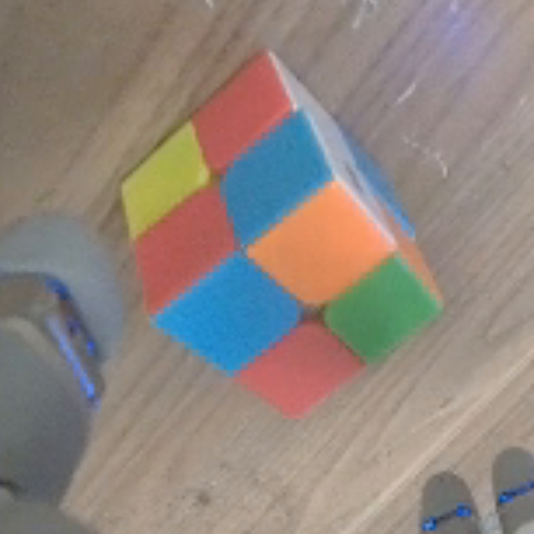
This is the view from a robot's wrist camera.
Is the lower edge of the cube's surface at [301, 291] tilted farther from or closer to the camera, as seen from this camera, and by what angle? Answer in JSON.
{"direction": "farther", "degrees": 40}

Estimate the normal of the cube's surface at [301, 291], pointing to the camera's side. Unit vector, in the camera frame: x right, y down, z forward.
(0.19, 0.61, -0.77)

